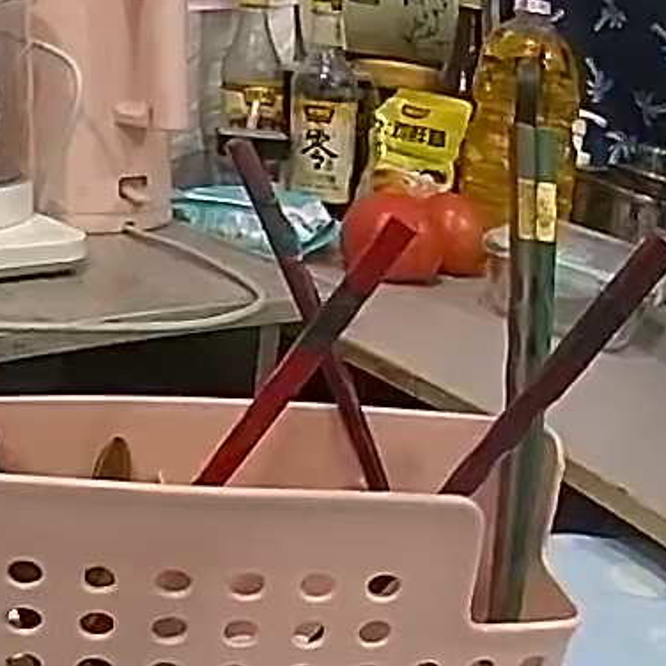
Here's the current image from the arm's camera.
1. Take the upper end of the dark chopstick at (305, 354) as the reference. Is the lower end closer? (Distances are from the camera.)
No.
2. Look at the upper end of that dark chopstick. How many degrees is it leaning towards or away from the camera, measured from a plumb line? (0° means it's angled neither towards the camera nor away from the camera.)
Towards by 6 deg.
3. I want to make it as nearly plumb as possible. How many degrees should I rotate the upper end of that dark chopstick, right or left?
Turn it left by 28 deg.
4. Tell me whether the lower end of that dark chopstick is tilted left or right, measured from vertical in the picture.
Left.
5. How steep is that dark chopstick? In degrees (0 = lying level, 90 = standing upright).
62 deg.
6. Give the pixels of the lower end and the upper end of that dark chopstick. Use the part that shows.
(203, 488) and (405, 222)
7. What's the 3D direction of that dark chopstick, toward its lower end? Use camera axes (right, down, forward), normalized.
x=-0.58, y=0.75, z=0.32
